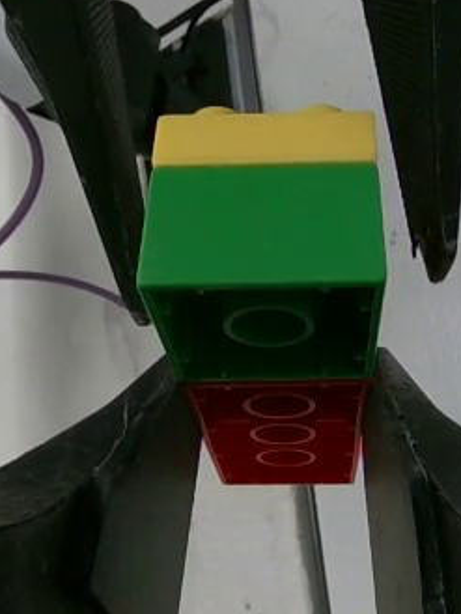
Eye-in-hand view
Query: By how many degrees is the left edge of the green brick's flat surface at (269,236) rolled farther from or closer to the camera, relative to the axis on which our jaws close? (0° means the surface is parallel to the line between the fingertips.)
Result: 0 degrees
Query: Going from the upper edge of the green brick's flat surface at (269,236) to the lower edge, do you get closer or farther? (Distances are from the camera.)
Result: closer
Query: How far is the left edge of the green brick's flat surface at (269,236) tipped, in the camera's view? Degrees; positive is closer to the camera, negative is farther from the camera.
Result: -4
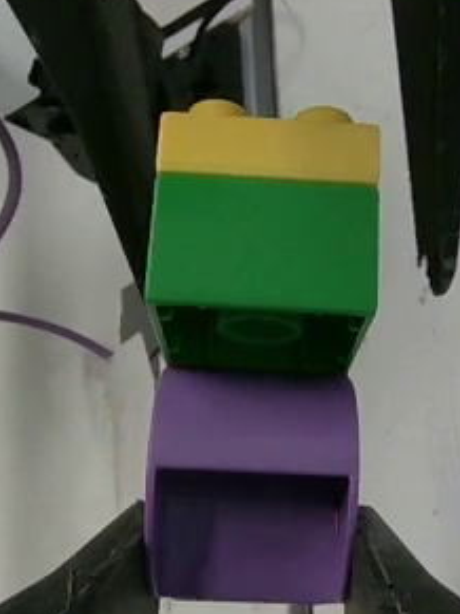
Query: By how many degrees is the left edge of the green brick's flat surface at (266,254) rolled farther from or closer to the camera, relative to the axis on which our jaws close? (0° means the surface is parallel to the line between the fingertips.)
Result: closer to the camera by 3 degrees
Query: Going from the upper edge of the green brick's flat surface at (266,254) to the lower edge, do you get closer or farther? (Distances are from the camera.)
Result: closer
